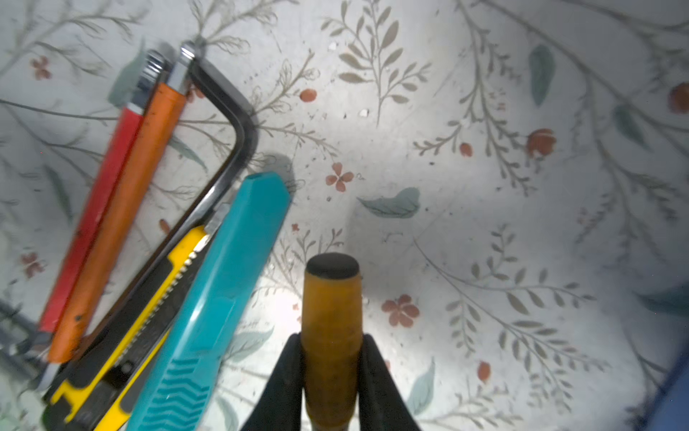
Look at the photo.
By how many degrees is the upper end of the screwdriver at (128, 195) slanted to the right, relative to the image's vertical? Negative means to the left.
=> 23
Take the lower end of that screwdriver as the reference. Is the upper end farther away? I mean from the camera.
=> no
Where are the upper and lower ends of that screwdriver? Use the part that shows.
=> (194, 44) and (46, 388)
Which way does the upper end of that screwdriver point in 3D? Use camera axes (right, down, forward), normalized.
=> x=0.53, y=-0.83, z=-0.15
